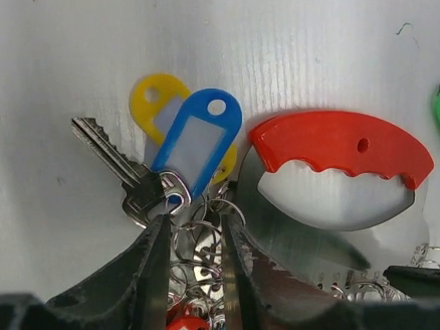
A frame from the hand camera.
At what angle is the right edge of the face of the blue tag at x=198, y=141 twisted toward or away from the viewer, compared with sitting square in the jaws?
Away by 20°.
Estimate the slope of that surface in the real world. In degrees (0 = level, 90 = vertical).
6°.
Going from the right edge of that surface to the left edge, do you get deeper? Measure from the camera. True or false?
False.
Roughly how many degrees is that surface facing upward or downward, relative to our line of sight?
Down by 6°.
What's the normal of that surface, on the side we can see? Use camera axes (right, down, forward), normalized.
[0.39, 0.16, -0.91]
